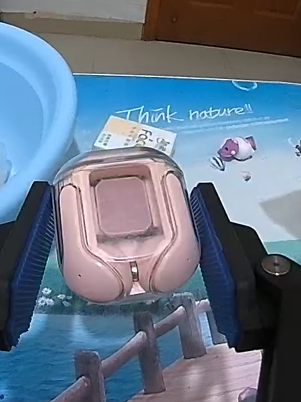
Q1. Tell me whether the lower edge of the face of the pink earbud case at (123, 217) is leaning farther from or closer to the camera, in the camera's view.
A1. closer

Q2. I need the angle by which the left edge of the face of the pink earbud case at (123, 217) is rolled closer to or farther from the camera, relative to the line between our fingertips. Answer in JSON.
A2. {"direction": "closer", "degrees": 2}

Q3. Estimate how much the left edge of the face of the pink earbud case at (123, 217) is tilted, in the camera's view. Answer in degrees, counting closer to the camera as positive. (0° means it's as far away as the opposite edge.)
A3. 4

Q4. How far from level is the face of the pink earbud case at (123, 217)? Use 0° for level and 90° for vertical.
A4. 14°

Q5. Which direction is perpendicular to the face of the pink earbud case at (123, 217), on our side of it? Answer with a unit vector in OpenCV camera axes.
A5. [0.11, -0.45, -0.89]

